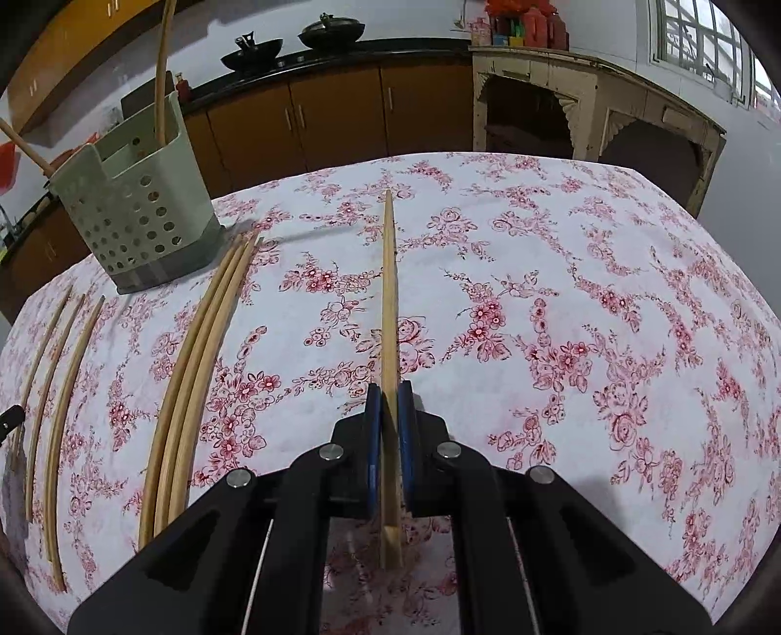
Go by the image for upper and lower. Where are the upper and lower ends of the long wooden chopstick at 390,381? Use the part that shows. 389,190 and 390,569
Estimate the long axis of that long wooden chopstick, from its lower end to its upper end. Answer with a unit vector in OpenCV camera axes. [0.00, -0.76, 0.65]
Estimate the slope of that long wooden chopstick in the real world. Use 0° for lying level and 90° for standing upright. 0 deg.
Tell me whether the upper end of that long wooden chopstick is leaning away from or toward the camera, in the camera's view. Away from the camera.
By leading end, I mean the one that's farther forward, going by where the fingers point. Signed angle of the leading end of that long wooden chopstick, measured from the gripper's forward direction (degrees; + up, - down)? 35
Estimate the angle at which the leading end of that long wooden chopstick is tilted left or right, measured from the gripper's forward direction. 0 deg.
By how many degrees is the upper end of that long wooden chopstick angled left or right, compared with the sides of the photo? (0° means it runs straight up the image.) 0 deg.
